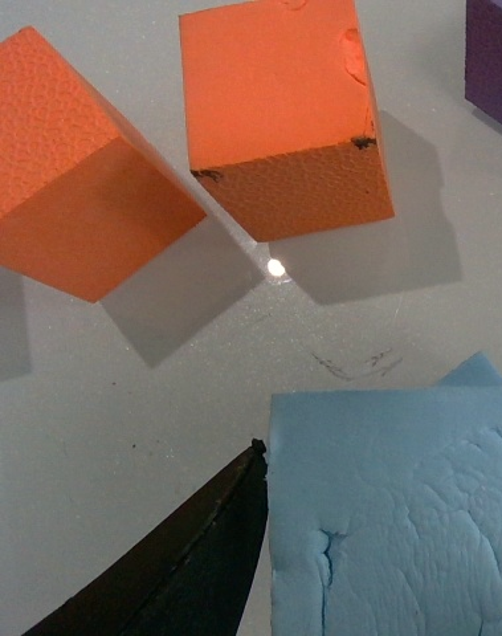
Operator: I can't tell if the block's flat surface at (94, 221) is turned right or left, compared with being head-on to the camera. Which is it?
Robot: Right.
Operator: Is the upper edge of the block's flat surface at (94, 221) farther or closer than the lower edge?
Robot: Closer.
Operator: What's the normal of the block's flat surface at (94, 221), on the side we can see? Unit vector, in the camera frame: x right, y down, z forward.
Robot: (0.56, 0.73, -0.40)
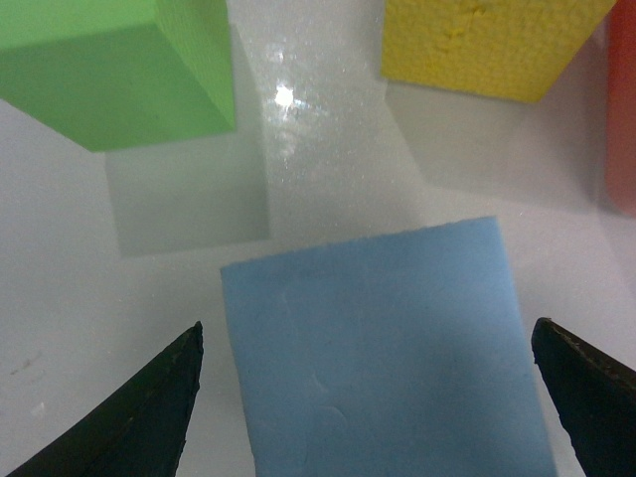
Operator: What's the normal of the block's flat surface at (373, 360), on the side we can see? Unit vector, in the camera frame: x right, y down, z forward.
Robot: (-0.09, -0.16, -0.98)
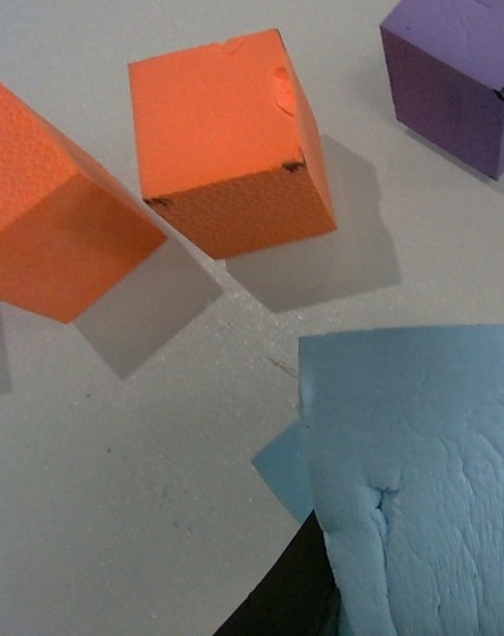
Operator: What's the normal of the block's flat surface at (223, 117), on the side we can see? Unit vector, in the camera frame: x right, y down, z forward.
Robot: (-0.33, -0.28, -0.90)
